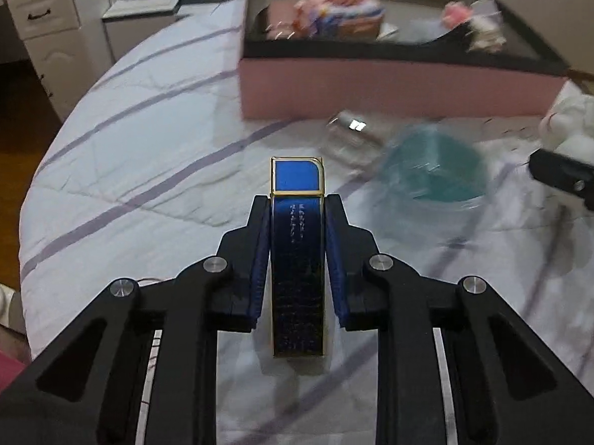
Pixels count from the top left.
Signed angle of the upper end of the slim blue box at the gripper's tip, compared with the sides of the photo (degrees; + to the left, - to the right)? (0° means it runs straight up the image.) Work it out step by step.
Ends: upper (295, 156); lower (302, 357)
Result: 2

